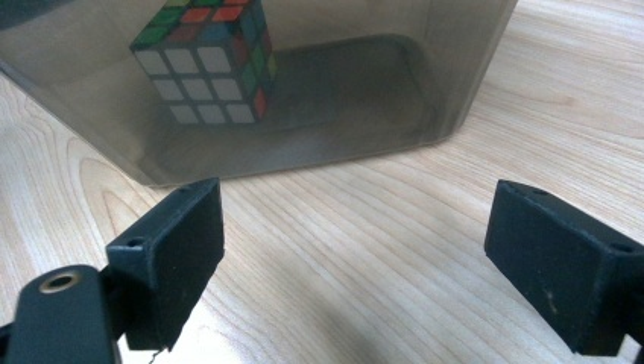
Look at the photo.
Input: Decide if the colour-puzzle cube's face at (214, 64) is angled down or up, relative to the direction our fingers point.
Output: Down.
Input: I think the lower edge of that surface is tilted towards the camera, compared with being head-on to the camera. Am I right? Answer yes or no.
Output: No.
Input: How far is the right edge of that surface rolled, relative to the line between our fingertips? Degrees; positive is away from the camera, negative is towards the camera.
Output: 6
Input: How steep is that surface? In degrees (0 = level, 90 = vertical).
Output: 87°.
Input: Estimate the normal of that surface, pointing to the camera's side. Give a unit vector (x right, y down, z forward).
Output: (0.10, 0.82, -0.57)
